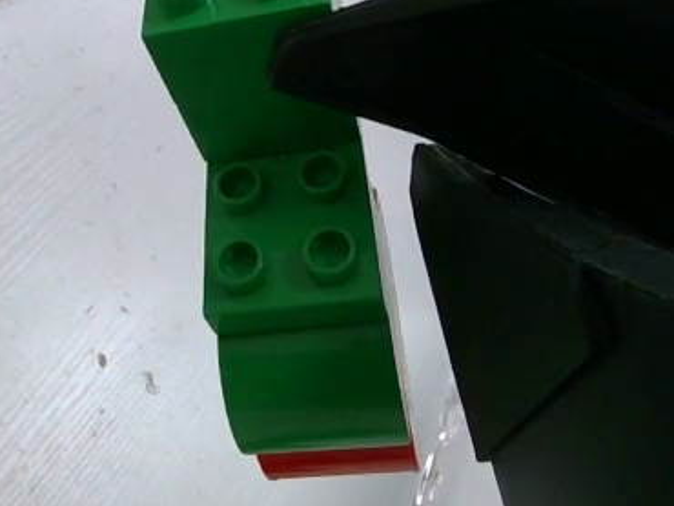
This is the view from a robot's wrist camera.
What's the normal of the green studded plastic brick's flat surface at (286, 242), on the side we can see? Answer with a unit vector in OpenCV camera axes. x=-0.14, y=-0.42, z=-0.90
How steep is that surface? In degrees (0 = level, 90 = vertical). 57°
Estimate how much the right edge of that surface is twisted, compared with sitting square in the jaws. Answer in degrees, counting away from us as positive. -15
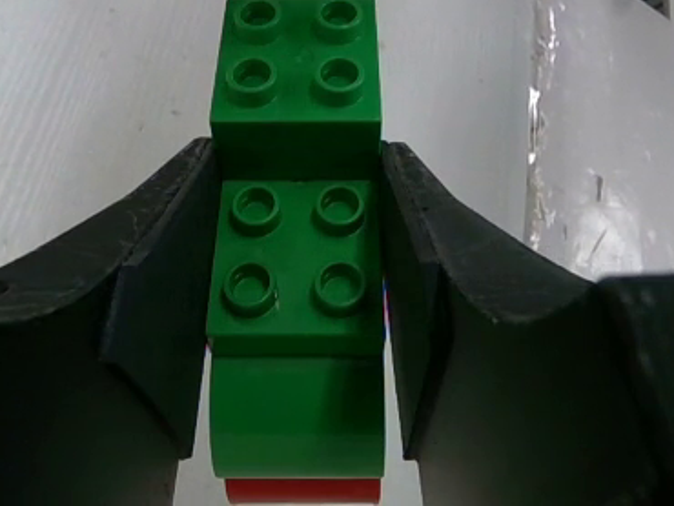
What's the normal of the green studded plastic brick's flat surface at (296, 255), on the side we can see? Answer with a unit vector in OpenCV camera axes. x=0.04, y=-0.42, z=-0.90
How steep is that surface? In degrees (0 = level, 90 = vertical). 30°
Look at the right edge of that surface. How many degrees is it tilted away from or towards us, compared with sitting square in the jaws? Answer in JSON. {"direction": "away", "degrees": 2}
